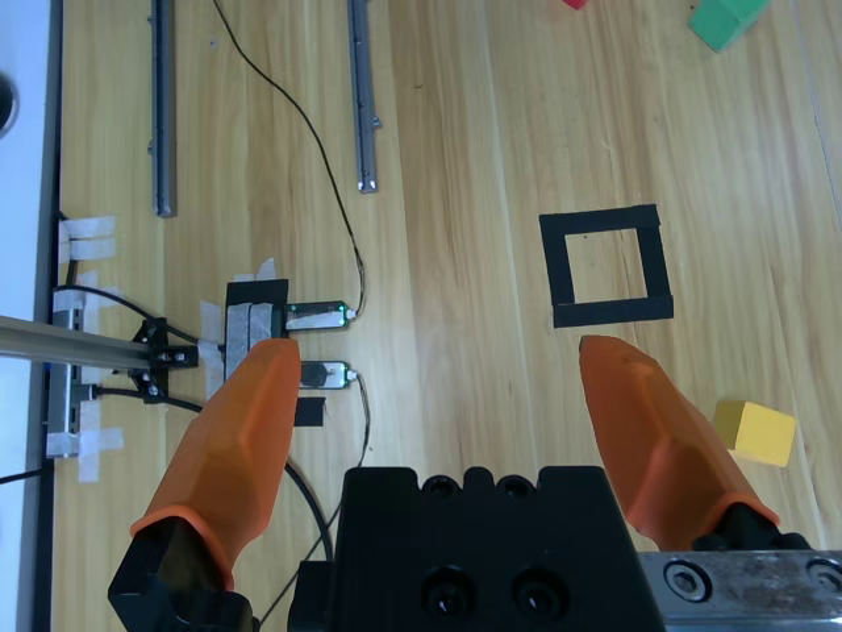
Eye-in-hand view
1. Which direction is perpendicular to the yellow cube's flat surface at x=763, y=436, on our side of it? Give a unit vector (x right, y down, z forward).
[-0.05, -0.16, -0.99]
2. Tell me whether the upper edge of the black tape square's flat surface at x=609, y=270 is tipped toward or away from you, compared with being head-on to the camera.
away from me
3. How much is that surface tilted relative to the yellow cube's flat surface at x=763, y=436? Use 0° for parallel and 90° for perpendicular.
1 deg
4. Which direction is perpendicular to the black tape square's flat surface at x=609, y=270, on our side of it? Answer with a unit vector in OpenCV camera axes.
[-0.06, -0.17, -0.98]
